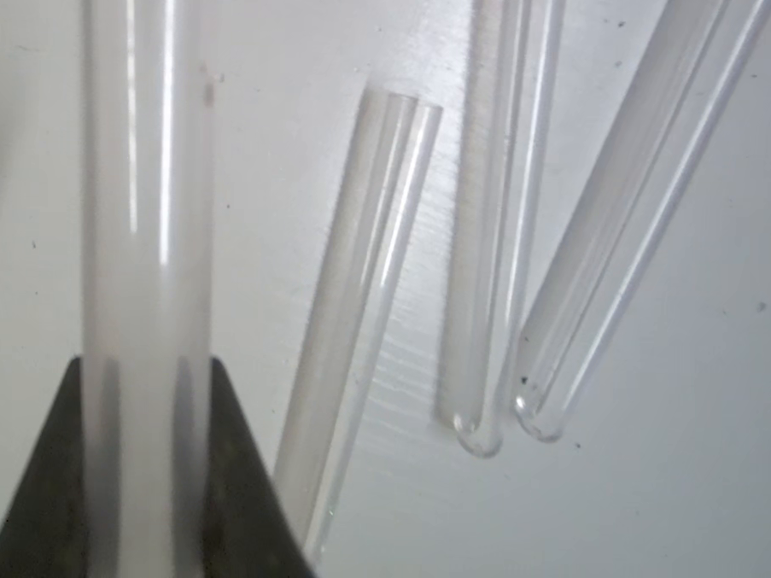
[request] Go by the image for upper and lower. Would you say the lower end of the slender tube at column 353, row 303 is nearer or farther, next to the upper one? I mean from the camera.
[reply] Farther.
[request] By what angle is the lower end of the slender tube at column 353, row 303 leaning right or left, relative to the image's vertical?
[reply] 14° left.
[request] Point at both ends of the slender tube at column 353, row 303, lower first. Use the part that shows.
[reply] column 290, row 550 and column 405, row 95
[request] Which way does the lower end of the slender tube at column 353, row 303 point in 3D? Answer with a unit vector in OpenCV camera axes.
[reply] (-0.29, 0.89, 0.36)
